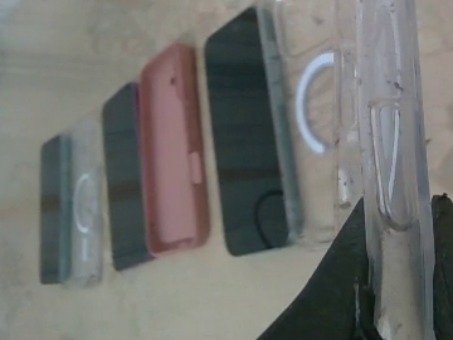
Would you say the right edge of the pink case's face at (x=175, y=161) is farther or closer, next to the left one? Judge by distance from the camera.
Closer.
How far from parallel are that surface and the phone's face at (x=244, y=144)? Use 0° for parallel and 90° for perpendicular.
1 deg.
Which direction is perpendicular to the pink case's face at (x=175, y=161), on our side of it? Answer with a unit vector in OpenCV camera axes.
[-0.86, 0.04, -0.51]
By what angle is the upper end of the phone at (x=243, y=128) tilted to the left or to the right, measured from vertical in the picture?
Left by 6 deg.
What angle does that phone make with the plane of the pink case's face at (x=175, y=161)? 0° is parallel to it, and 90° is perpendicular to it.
1 deg.
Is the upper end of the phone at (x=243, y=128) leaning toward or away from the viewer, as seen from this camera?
Away.
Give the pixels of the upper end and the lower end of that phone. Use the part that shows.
(x=230, y=9) and (x=258, y=251)
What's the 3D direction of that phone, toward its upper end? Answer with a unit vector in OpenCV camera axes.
[-0.13, -0.99, 0.11]
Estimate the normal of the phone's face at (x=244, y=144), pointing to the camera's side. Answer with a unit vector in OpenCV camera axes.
[-0.86, 0.06, -0.51]
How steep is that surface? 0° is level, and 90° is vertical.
2 deg.
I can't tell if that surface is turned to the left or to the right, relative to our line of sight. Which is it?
Left.
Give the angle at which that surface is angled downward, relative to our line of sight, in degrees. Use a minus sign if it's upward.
3
